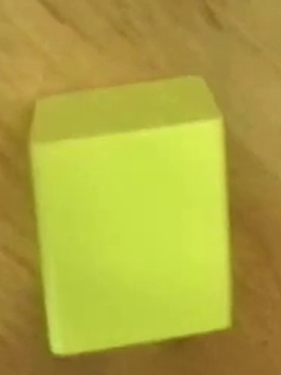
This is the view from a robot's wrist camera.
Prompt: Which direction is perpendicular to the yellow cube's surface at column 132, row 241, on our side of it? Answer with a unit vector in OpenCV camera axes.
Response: (0.19, 0.35, -0.92)

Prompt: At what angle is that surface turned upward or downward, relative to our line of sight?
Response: down by 24°

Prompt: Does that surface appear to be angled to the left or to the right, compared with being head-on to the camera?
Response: right

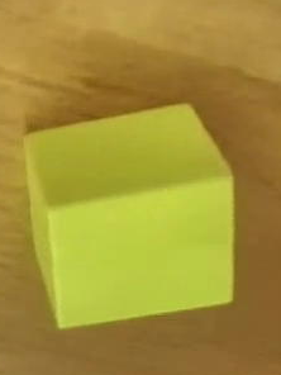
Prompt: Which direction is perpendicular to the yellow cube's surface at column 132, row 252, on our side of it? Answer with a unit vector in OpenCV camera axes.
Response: (0.26, 0.41, -0.87)

